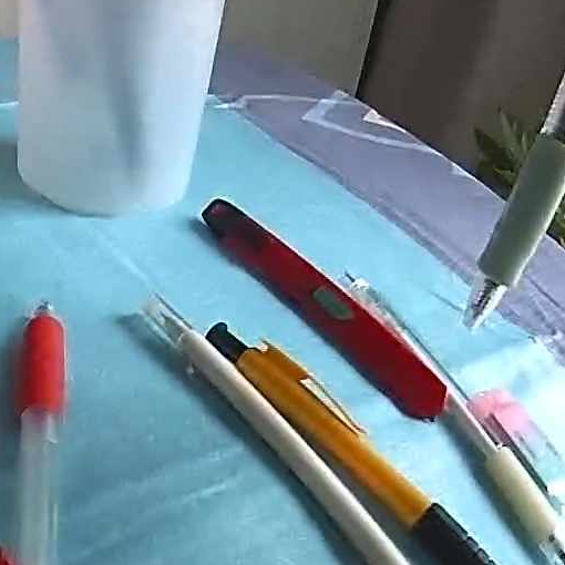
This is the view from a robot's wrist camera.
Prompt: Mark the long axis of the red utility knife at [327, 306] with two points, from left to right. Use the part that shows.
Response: [206, 207] and [439, 415]

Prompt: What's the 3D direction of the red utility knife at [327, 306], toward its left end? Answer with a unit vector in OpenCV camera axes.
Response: [-0.64, -0.55, 0.53]

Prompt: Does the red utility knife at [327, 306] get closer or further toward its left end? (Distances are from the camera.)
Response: further

